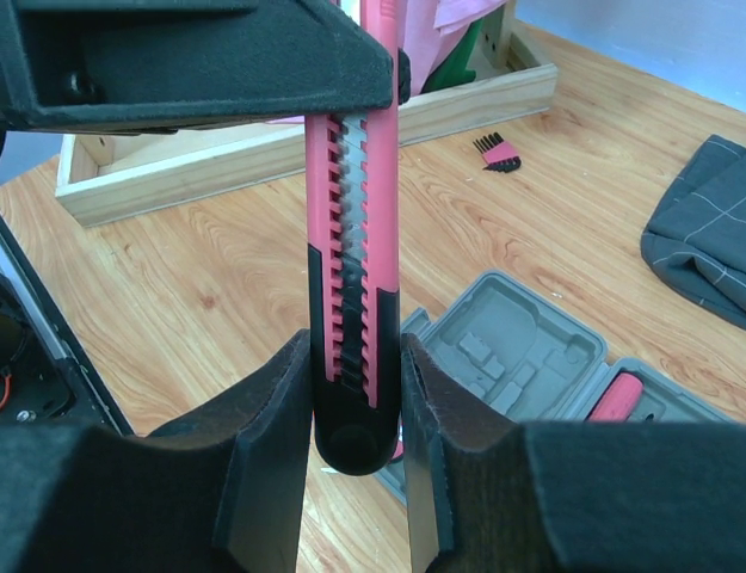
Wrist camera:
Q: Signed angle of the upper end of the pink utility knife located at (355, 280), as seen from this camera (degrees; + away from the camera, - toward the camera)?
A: -15
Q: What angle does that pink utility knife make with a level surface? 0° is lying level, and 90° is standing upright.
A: 46 deg
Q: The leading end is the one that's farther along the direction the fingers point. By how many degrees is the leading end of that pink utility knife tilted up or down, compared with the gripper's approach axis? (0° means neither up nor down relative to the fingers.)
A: 53 deg up
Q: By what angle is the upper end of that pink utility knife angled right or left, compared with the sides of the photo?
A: 1 deg left
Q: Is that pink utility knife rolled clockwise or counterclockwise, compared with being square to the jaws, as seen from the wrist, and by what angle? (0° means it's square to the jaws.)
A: 0 deg
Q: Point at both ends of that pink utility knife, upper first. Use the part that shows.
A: (353, 84) and (357, 474)
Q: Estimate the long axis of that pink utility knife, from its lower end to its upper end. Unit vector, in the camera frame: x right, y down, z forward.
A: x=0.00, y=-0.97, z=-0.23
